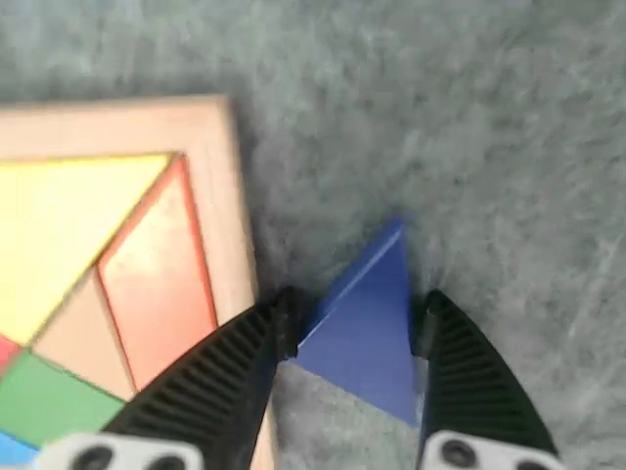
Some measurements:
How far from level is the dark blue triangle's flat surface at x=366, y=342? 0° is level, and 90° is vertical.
2 degrees
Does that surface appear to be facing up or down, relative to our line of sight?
down
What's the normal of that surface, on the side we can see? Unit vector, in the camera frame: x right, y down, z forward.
(-0.05, 0.45, -0.89)
